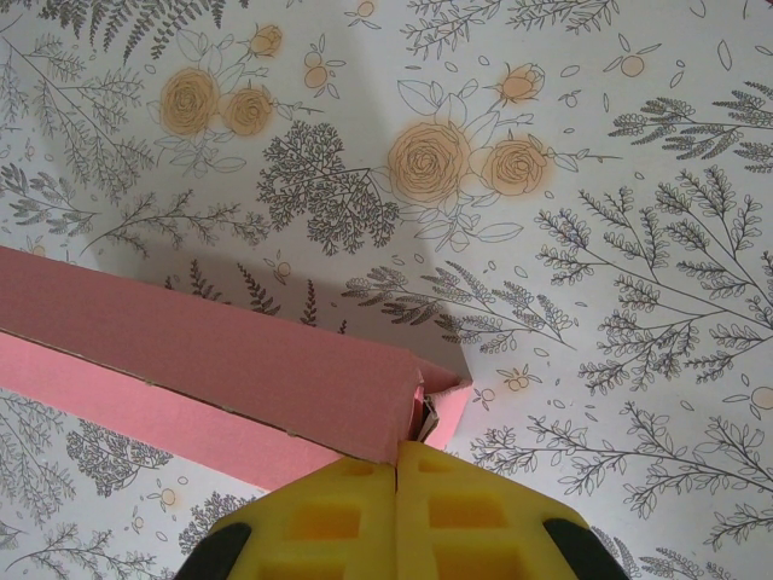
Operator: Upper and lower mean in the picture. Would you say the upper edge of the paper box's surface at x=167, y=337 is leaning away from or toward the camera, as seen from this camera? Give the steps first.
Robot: Normal (right, down, forward): (-0.07, -0.81, -0.58)
Result: Away.
